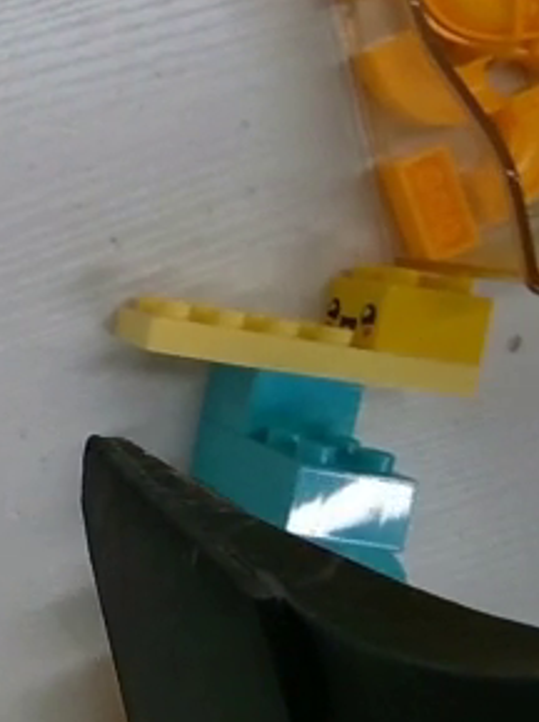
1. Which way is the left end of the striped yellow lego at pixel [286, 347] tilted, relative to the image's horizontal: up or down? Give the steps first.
Ends: left [116, 315]; right [478, 383]
Result: up
